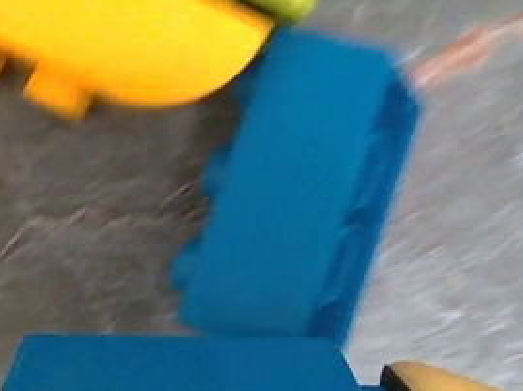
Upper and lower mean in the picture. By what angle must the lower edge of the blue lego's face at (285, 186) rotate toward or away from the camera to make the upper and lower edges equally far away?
turn it 6 degrees away from the camera
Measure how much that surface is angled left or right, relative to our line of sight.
4 degrees left
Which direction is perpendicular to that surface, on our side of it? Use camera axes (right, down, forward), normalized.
[-0.11, -0.09, -0.99]
